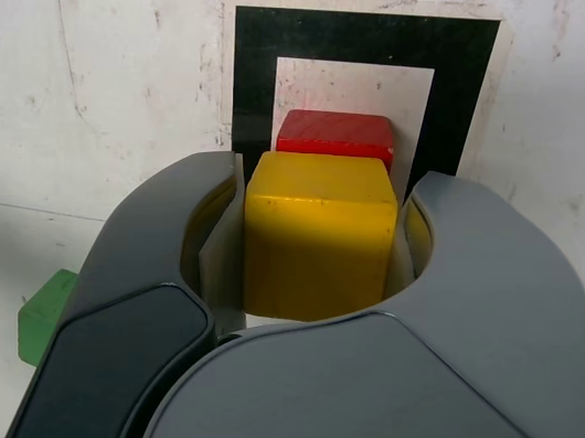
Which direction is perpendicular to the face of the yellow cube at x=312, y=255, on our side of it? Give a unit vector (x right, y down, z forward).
[-0.09, 0.31, -0.95]
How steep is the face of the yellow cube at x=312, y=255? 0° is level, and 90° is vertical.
10°
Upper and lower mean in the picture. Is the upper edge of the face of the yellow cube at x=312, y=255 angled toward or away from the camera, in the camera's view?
Toward
